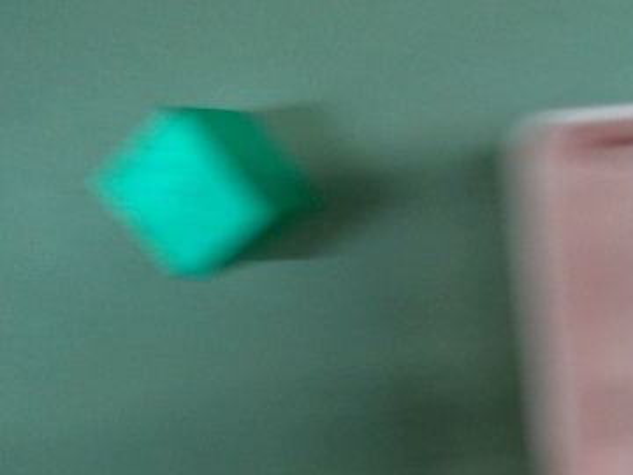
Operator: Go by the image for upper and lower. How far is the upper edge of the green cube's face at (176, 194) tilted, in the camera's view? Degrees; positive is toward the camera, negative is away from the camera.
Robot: 11
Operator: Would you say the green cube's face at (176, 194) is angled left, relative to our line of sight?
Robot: Yes.
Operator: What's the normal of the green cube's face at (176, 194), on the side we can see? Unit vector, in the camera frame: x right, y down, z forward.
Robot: (-0.41, 0.19, -0.89)
